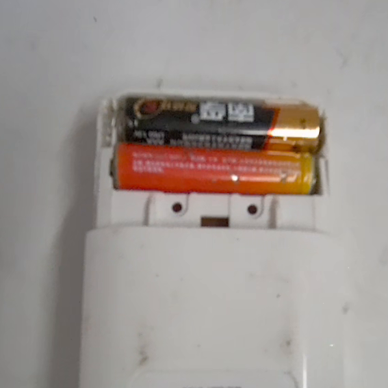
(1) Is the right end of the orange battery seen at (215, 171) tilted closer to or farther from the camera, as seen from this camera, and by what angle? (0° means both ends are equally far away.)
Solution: Closer by 1 deg
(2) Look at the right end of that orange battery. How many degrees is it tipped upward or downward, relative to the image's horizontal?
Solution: Down by 3 deg
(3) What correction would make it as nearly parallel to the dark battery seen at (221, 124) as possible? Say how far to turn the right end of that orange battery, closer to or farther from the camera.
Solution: Turn it closer to the camera by 2 deg
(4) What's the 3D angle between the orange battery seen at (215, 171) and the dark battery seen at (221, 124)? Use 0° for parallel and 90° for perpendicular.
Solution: 2 deg
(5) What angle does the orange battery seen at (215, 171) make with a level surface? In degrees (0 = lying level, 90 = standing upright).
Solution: 8 deg
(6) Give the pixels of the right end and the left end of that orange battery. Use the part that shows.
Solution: (316, 178) and (115, 165)
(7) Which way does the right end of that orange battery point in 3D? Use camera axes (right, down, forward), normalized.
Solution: [1.00, 0.05, -0.05]
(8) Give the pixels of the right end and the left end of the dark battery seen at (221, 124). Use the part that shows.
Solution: (322, 128) and (120, 120)
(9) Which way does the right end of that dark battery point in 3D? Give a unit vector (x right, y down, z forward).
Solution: [1.00, 0.04, -0.09]
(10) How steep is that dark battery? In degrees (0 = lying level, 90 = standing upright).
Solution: 7 deg
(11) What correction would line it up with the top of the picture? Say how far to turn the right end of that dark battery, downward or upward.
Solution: Turn it up by 2 deg
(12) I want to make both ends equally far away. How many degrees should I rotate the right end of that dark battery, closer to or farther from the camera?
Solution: Turn it farther from the camera by 2 deg
